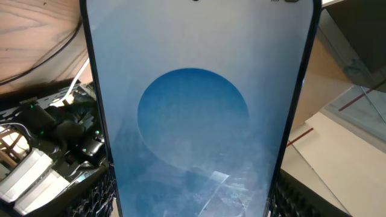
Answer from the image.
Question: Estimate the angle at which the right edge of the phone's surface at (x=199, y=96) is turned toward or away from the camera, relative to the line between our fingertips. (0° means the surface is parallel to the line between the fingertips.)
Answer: Toward by 2°

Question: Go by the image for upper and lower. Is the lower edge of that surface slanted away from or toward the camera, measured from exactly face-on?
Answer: Away

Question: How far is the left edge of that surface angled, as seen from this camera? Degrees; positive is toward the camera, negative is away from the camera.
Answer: -1

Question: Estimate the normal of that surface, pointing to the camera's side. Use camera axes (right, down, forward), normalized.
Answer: (-0.04, 0.35, -0.94)

